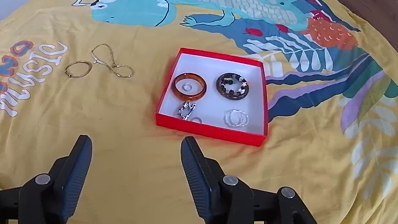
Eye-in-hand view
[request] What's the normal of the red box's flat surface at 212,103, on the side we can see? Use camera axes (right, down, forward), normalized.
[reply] x=0.11, y=-0.59, z=-0.80
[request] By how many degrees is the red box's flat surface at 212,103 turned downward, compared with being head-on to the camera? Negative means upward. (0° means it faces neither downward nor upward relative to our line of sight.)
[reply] -39
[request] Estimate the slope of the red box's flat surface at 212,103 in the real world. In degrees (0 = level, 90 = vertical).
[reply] 2 degrees
